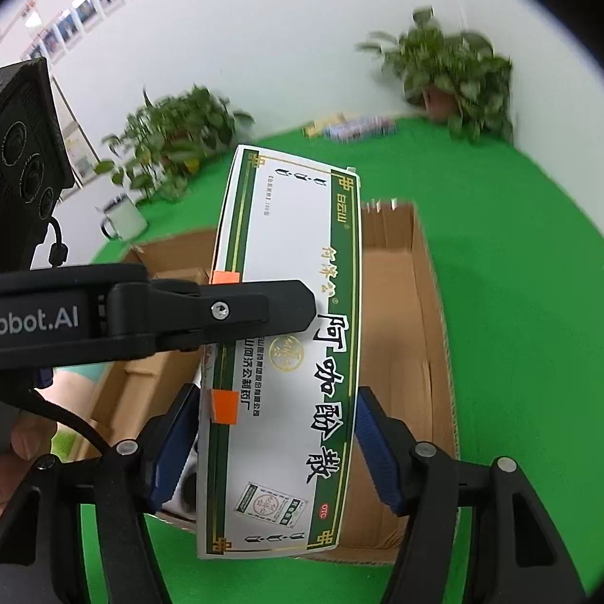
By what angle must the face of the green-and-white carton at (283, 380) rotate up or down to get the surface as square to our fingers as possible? turn it down by 28°
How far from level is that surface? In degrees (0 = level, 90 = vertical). 43°
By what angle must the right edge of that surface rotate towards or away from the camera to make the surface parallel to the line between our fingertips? turn it towards the camera by 15°
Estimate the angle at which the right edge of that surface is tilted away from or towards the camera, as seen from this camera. away by 17°
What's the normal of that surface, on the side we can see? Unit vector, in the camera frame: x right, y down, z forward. (0.35, -0.24, -0.91)
